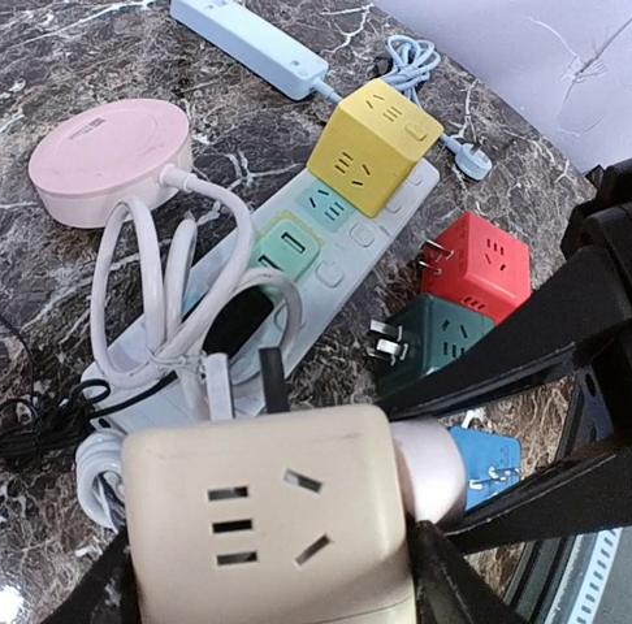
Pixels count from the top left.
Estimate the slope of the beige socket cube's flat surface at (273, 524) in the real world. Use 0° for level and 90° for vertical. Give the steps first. Normal (right, down, forward): (0.18, -0.33, -0.93)
Up: (0.36, -0.37, -0.85)
Result: 12°.
